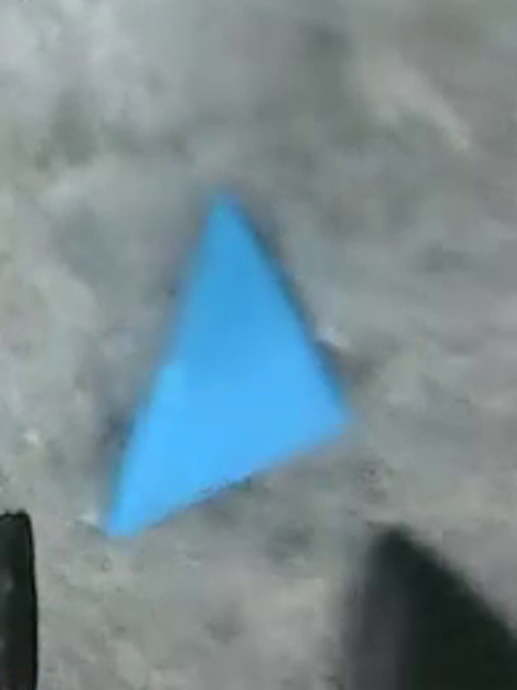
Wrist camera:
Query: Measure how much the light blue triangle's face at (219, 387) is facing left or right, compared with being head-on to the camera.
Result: 3 degrees right
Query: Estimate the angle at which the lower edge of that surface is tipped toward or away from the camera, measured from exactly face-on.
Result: 26 degrees away
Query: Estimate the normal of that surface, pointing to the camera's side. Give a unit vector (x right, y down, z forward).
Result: (0.08, 0.40, -0.91)
